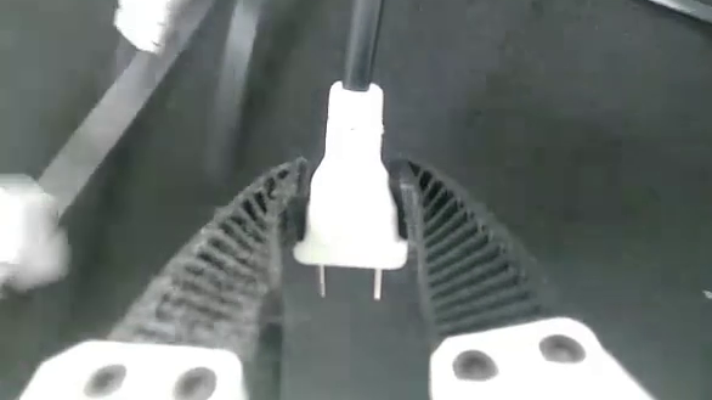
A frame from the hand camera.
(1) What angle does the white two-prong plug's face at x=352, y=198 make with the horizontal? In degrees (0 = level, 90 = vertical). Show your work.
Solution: Normal (right, down, forward): (-0.05, -0.10, -0.99)
Up: (-0.16, 0.11, -0.98)
Result: 14°.
